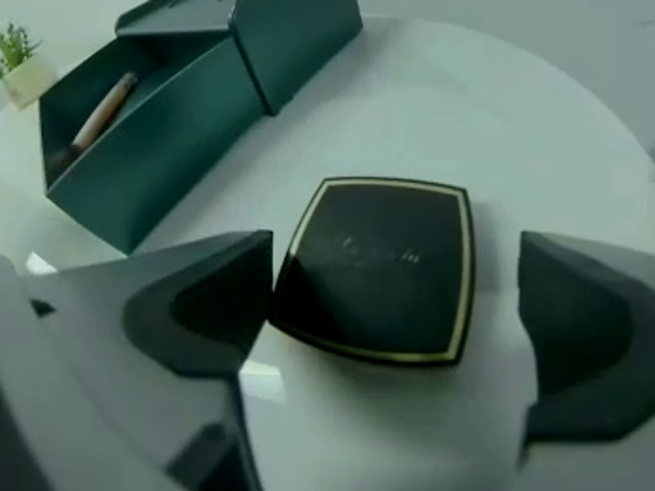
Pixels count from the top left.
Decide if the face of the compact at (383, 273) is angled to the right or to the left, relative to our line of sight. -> left
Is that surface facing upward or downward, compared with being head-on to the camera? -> up
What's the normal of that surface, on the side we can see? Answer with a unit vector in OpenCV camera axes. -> (-0.29, -0.39, -0.87)
